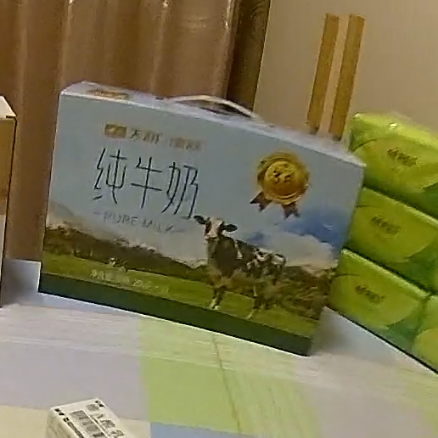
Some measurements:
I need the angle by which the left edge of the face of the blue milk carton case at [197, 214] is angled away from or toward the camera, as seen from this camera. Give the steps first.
Normal (right, down, forward): (0.03, 0.24, -0.97)
Result: 0°
